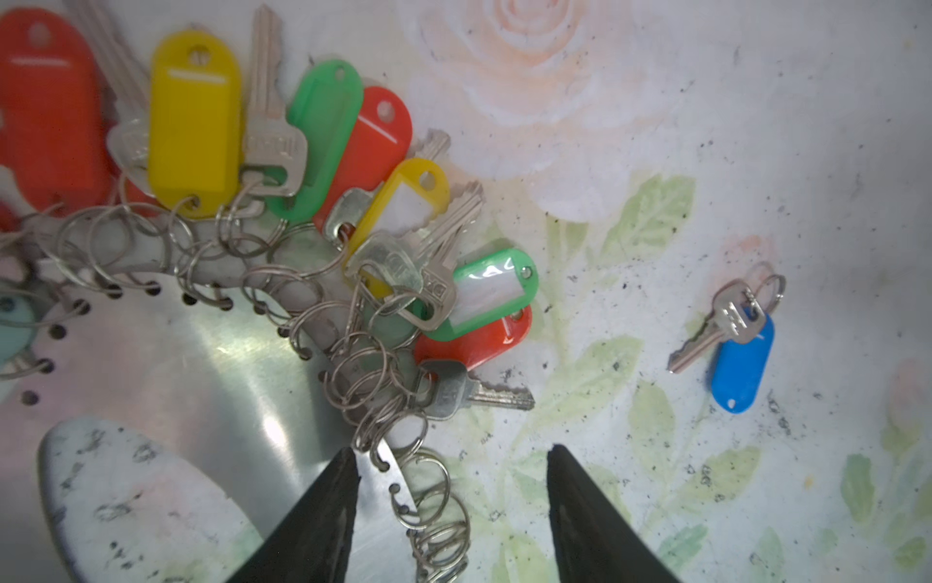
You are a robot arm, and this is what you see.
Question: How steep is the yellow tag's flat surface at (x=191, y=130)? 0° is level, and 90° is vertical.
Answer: 5 deg

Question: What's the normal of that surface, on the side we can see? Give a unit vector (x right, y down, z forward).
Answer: [0.24, 0.07, -0.97]

